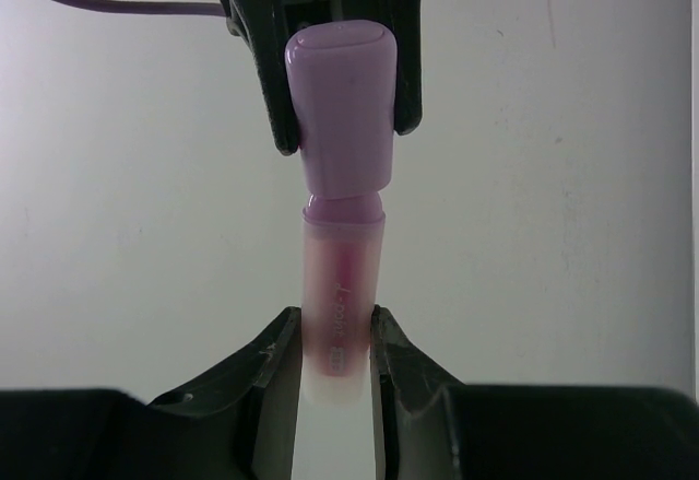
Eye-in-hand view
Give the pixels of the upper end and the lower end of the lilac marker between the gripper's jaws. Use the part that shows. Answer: (347,20) and (339,401)
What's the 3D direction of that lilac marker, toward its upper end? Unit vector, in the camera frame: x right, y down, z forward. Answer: (0.03, -0.90, -0.44)
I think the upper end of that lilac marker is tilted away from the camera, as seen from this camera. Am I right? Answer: Nope.
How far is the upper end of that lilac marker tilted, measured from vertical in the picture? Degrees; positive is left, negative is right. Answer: -1
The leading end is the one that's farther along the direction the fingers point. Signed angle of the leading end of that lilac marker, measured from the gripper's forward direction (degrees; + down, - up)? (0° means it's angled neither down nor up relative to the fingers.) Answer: -69
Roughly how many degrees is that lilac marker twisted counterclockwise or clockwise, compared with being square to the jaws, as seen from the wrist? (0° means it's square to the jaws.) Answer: 2 degrees clockwise.
